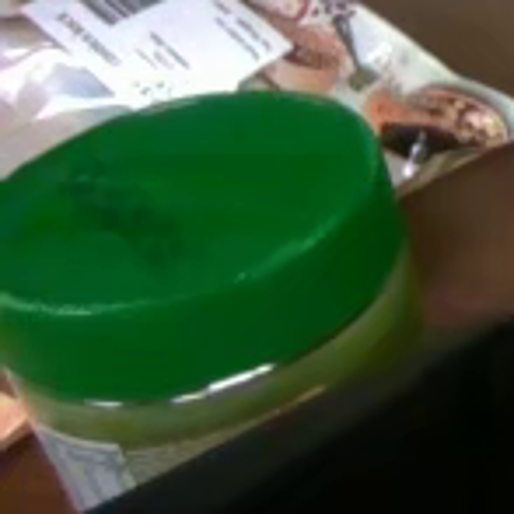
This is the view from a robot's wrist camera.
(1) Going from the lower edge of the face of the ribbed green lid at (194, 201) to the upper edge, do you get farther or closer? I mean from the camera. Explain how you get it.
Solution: Normal (right, down, forward): [-0.25, -0.74, -0.62]
Result: farther
